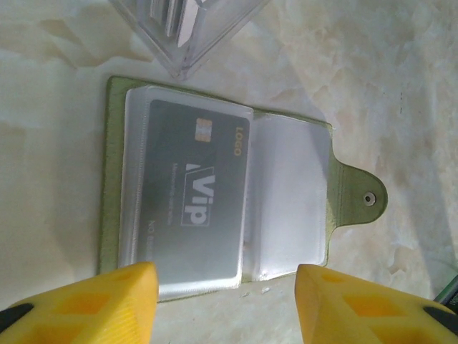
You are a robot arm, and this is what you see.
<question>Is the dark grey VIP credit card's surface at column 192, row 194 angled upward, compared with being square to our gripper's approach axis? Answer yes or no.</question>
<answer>Yes.</answer>
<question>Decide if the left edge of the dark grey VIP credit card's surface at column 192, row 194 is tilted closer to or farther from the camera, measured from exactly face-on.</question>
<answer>Closer.</answer>
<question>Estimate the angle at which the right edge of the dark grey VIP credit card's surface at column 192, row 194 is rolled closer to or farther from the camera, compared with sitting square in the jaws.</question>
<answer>Farther by 29 degrees.</answer>
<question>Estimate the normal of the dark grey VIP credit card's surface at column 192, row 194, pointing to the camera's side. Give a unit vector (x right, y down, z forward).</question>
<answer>(0.49, 0.01, -0.87)</answer>
